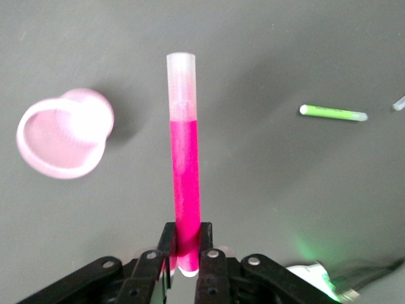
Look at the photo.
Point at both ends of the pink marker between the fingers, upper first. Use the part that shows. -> (180,52) and (190,276)
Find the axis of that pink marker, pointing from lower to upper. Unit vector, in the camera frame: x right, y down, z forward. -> [-0.03, -0.99, -0.17]
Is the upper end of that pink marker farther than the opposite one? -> no
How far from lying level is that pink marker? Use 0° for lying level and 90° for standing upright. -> 13°
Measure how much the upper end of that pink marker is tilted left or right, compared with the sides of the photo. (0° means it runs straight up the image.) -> left by 3°
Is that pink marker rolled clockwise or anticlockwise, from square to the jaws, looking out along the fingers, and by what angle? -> anticlockwise by 1°
